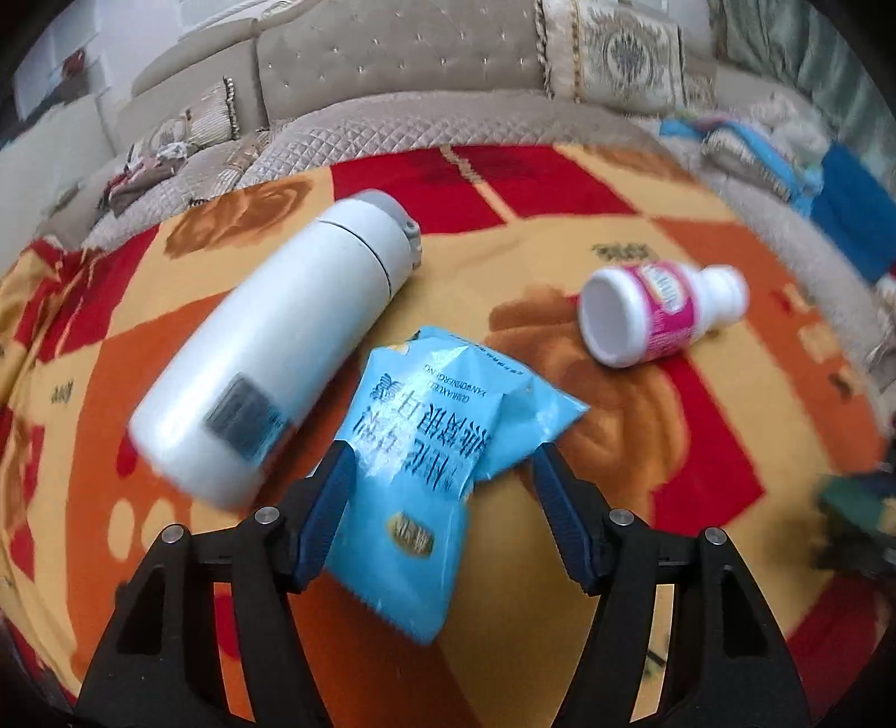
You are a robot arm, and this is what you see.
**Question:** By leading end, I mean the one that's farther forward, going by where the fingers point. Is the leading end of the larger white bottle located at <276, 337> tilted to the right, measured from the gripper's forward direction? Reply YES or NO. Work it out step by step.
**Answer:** Ends: upper <401, 206>; lower <173, 485>
Axis, lower to upper (right, down, forward): [0.41, -0.75, 0.51]
Fingers: [-0.02, -0.26, 0.97]
Result: YES

